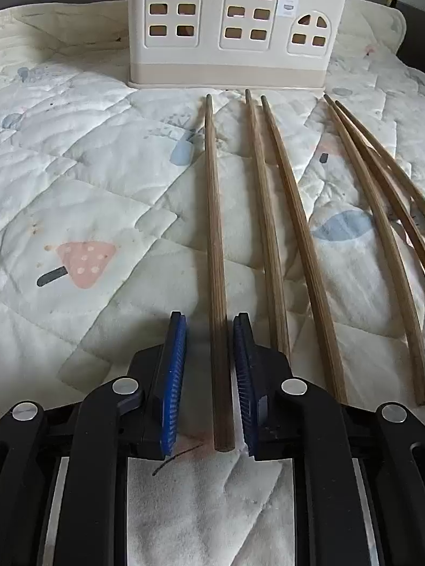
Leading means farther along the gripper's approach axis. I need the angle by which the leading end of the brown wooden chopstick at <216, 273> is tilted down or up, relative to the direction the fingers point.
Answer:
35 deg up
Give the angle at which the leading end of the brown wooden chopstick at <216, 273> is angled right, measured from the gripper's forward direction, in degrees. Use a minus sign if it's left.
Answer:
-2
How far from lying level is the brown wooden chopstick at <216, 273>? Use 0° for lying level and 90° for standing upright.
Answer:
0 deg
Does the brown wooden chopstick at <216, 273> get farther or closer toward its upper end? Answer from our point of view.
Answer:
farther
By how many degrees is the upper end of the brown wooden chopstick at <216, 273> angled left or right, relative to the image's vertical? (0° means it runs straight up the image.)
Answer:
2 deg left
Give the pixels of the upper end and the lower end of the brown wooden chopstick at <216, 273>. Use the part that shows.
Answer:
<208, 95> and <223, 451>
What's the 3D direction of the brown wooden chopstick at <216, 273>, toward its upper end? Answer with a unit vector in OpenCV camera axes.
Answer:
(-0.03, -0.85, 0.52)
